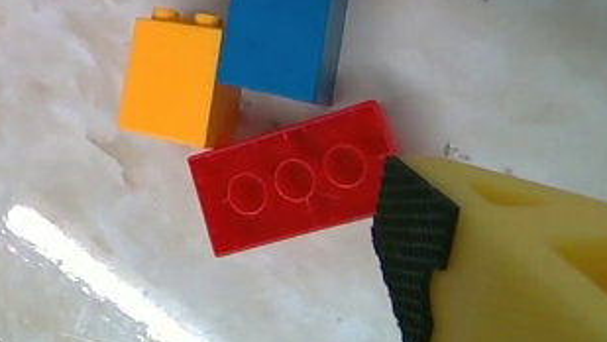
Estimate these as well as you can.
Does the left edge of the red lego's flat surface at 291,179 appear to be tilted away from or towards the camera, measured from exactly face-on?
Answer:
away from the camera
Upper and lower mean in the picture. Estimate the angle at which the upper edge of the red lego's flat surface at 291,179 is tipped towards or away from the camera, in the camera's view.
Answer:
3° towards the camera
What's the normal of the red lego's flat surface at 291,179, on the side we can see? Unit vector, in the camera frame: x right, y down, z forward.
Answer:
(-0.19, 0.05, -0.98)
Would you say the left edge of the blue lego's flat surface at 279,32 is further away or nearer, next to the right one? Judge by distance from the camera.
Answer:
further away
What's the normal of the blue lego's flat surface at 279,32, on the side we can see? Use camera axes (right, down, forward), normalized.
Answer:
(-0.20, 0.04, -0.98)
